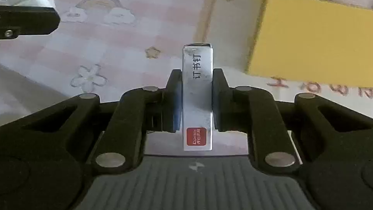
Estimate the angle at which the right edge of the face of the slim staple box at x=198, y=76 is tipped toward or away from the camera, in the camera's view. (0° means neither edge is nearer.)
Toward by 1°
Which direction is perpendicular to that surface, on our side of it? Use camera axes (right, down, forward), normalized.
(-0.05, -0.06, -1.00)
